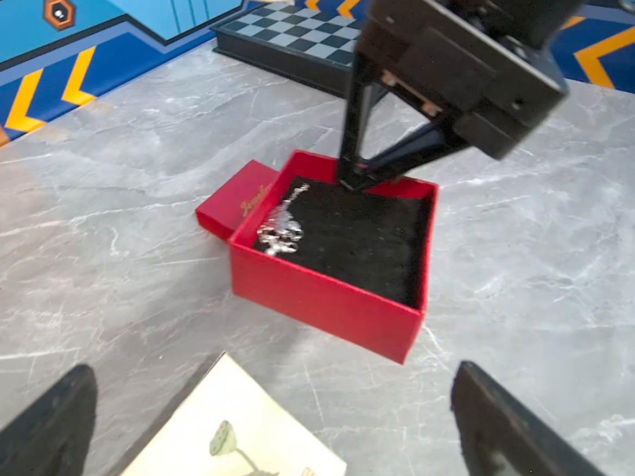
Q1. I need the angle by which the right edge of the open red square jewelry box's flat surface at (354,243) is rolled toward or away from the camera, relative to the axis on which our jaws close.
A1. 0 degrees

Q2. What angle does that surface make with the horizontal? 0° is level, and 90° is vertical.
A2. 7 degrees

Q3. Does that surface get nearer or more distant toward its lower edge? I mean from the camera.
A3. nearer

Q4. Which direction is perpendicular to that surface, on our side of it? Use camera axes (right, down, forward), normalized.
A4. (0.07, -0.71, -0.70)

